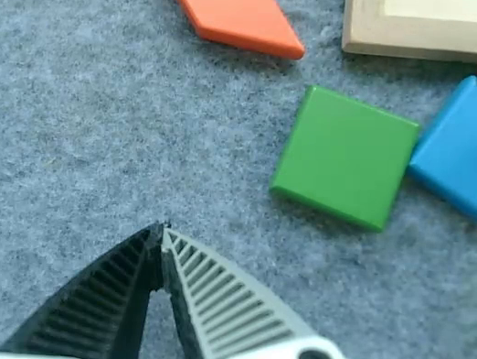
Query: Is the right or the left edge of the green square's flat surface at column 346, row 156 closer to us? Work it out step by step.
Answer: Normal (right, down, forward): [0.08, -0.09, -0.99]
Result: the left edge
